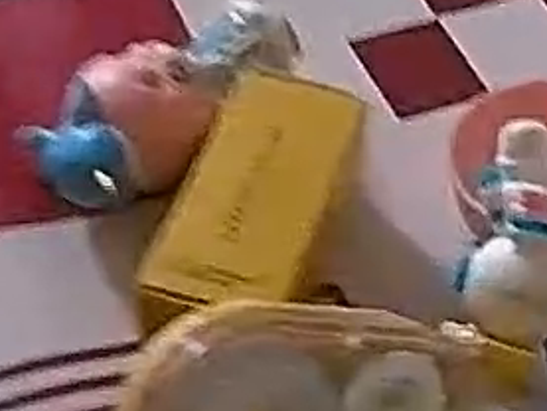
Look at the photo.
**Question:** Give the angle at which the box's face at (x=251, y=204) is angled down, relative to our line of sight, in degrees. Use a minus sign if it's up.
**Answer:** -42

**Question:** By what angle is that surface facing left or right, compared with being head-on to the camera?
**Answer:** 3 degrees right.

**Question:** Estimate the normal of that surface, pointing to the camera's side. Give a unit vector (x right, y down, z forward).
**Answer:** (0.05, -0.67, -0.74)

